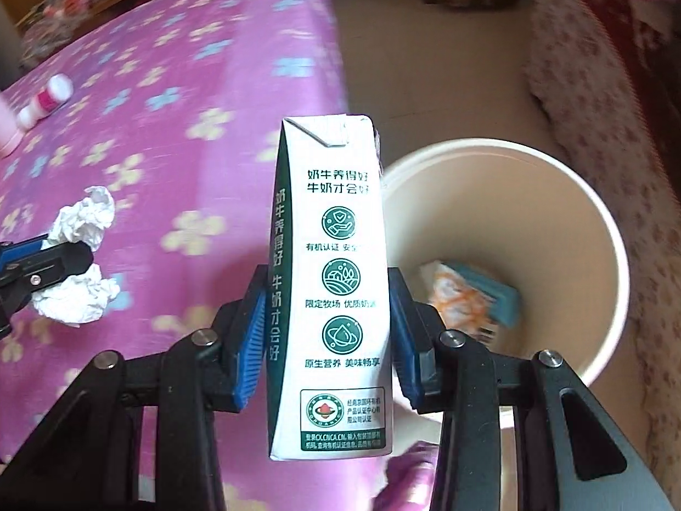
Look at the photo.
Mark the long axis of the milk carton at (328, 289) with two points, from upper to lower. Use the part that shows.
(323, 115) and (332, 461)
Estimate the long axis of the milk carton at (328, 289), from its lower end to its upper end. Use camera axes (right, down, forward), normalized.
(-0.04, -0.97, 0.24)
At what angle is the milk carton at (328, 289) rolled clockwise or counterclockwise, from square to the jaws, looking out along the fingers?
Counterclockwise by 2°.
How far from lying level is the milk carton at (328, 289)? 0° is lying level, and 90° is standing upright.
10°.
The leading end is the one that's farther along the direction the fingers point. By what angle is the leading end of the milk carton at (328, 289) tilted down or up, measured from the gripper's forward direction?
Up by 49°.
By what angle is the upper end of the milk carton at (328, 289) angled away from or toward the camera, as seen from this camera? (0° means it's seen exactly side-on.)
Away from the camera by 11°.
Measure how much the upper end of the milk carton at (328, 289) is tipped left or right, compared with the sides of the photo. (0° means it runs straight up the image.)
Left by 2°.
